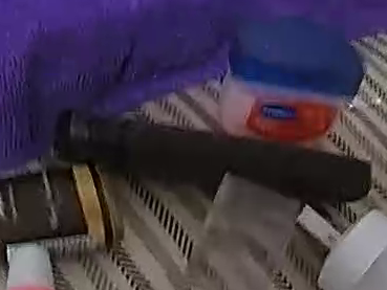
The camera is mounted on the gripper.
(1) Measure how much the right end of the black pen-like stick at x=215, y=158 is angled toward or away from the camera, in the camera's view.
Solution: 8 degrees away from the camera.
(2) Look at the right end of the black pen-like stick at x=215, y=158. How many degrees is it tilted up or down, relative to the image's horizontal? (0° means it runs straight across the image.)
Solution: 10 degrees down.
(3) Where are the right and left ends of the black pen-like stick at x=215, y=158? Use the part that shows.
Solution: x=371, y=187 and x=57, y=134
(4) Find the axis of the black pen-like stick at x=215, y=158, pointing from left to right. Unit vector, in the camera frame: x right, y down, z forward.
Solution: x=0.98, y=0.15, z=0.09
